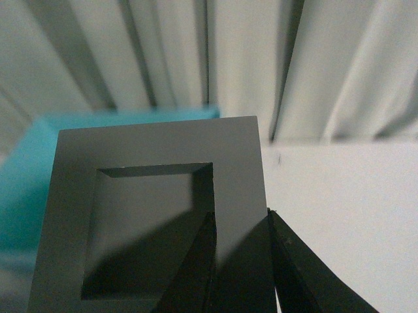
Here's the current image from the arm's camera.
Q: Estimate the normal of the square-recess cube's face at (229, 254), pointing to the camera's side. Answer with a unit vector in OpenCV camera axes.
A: x=-0.11, y=-0.36, z=-0.92
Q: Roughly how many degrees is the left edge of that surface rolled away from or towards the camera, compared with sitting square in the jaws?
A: away from the camera by 7 degrees
